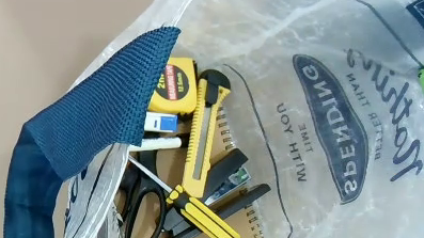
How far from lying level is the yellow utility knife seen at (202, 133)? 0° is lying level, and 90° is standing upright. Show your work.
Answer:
Ends: lower (190, 196); upper (211, 69)
Axis, upper to lower (right, down, forward): (-0.16, 0.94, -0.29)
Up: (0.44, -0.20, -0.88)
Result: 0°
